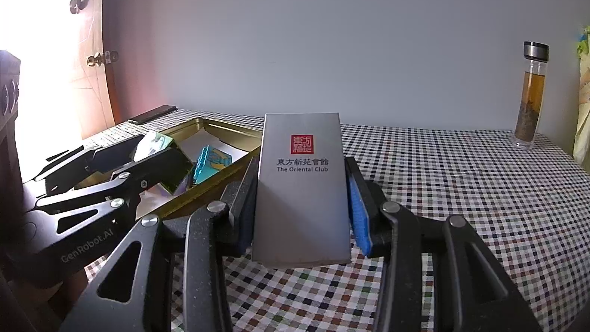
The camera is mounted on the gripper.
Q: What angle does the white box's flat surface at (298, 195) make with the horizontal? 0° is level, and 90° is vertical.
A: 36°.
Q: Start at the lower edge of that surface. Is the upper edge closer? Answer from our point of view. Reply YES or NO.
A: NO
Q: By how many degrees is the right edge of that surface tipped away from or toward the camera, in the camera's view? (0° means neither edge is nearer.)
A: 3° toward.
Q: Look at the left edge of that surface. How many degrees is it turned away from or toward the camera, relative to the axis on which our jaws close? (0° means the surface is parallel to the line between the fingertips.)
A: 3° away.
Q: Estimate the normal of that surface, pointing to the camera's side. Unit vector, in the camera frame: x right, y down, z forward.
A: x=-0.07, y=-0.38, z=-0.92
